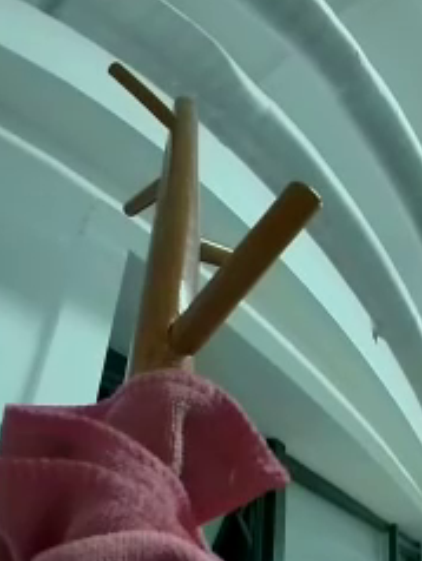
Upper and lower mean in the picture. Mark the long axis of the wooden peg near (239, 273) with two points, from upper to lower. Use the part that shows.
(311, 190) and (173, 350)

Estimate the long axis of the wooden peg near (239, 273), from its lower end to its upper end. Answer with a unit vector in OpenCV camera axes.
[0.64, -0.77, -0.02]

